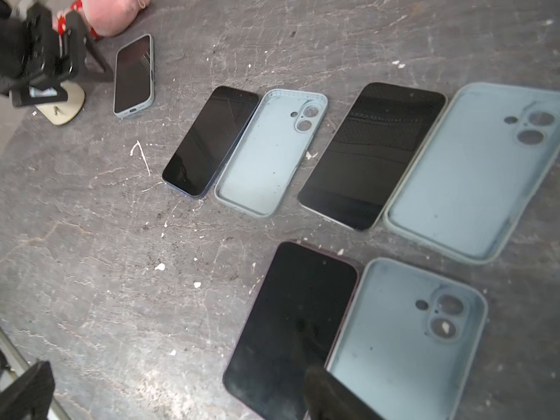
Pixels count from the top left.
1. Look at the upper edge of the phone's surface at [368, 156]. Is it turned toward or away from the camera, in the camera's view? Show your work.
Normal (right, down, forward): [-0.06, -0.38, -0.92]
Result: away from the camera
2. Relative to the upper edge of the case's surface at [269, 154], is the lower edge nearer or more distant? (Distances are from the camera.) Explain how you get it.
Normal (right, down, forward): [-0.06, -0.39, -0.92]
Result: nearer
